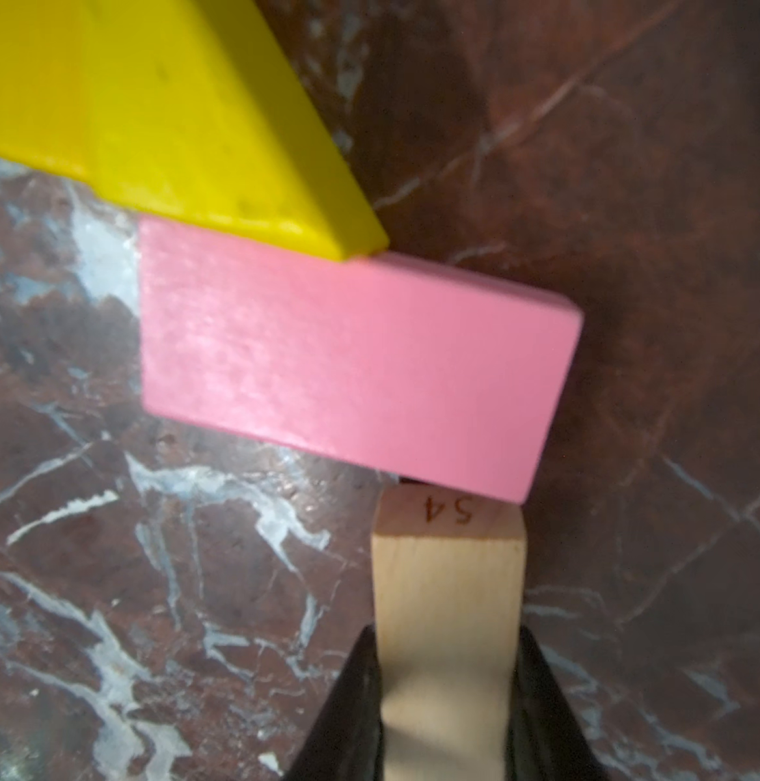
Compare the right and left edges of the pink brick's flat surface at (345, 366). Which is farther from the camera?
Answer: left
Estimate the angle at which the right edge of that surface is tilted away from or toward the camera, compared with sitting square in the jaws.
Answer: 3 degrees toward
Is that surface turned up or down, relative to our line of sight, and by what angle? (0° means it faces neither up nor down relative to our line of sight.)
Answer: 18 degrees down
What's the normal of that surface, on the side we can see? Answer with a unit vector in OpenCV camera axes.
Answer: (-0.20, 0.34, -0.92)
